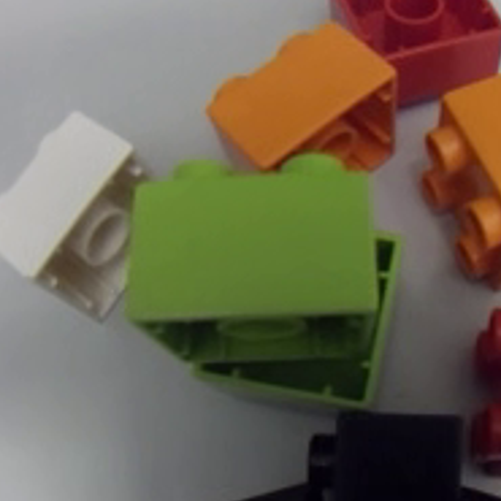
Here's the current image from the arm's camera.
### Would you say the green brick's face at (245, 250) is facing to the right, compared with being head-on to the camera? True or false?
False

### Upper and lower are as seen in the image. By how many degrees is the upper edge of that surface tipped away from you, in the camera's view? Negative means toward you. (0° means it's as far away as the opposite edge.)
19

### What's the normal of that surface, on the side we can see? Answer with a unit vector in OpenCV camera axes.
(-0.13, -0.33, -0.94)

